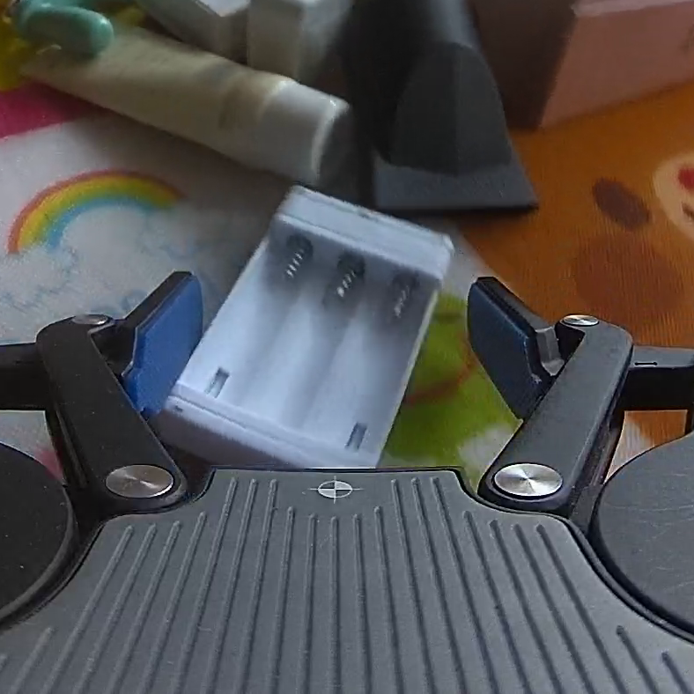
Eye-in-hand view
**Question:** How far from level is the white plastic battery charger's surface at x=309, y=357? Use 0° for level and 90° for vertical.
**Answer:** 2 degrees

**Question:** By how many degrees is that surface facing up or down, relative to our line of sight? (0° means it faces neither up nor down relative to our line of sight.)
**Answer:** 30 degrees up

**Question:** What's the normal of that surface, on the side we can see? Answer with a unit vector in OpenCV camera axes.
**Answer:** [0.07, -0.51, -0.86]

